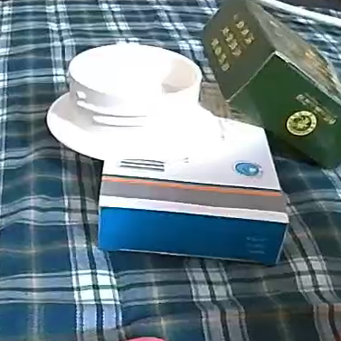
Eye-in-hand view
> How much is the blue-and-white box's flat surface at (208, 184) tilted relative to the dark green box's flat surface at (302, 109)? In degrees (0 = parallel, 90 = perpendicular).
86 deg
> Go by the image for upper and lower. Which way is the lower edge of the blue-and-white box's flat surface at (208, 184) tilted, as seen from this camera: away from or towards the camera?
towards
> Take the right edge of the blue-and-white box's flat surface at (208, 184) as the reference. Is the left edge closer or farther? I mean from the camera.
closer
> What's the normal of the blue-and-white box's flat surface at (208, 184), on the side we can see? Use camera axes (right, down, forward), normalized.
x=0.11, y=-0.81, z=-0.57
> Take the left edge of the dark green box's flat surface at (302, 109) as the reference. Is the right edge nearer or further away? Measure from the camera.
further away
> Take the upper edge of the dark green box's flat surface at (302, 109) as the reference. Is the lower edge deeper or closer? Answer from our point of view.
deeper
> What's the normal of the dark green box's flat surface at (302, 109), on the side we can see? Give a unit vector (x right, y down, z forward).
x=0.10, y=0.63, z=-0.77
